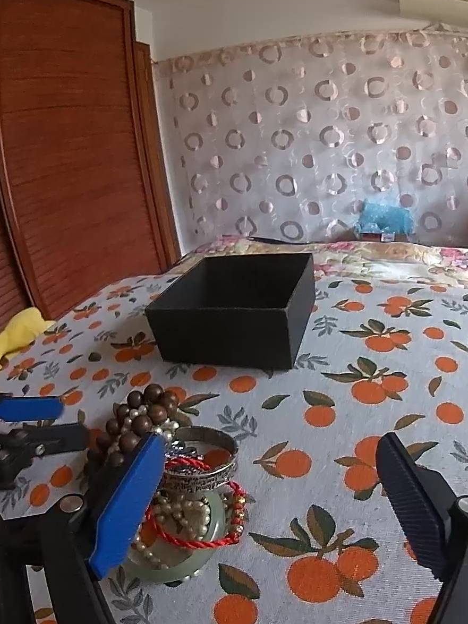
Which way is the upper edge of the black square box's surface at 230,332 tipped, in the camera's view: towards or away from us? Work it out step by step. Normal (right, down, forward): [-0.34, 0.49, -0.80]
Result: towards
